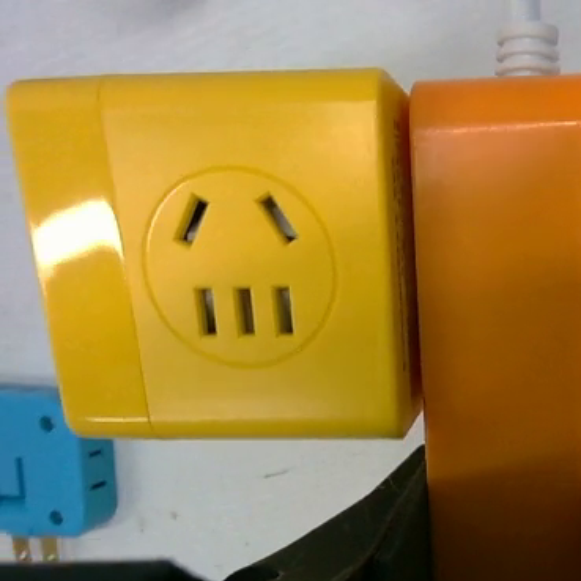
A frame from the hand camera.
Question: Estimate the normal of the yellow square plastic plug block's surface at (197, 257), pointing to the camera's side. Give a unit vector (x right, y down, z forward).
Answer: (-0.35, 0.07, -0.93)

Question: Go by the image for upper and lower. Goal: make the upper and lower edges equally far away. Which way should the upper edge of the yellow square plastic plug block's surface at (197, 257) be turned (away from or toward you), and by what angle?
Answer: turn it away from me by 2°

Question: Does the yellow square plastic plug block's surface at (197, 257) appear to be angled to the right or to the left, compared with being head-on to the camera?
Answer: left

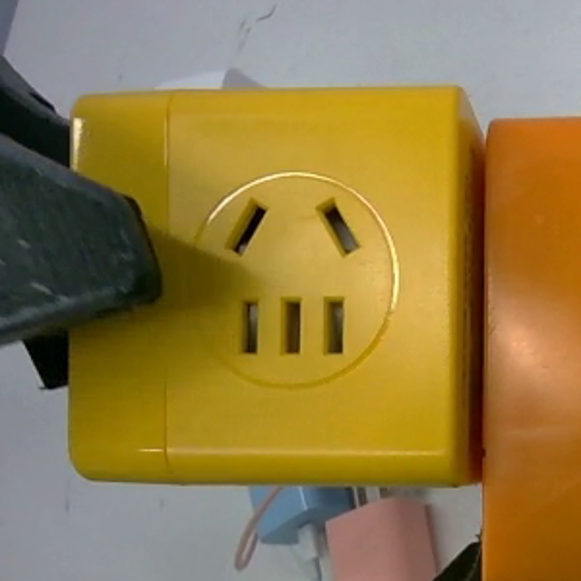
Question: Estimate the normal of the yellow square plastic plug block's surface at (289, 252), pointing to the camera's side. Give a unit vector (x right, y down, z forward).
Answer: (-0.37, -0.19, -0.91)

